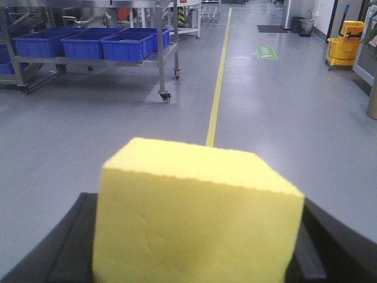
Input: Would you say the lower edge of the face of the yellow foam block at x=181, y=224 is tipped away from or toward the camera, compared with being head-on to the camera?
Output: Away.
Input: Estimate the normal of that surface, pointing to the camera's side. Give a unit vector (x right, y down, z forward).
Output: x=-0.02, y=0.31, z=-0.95
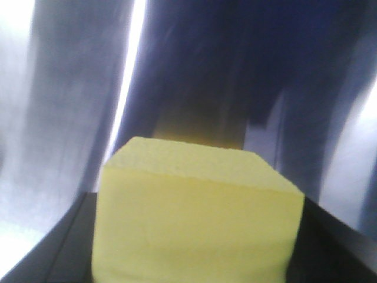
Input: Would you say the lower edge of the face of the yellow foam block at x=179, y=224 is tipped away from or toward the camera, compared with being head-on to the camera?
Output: Away.
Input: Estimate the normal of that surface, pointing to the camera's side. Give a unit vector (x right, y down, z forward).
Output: x=0.06, y=0.10, z=-0.99
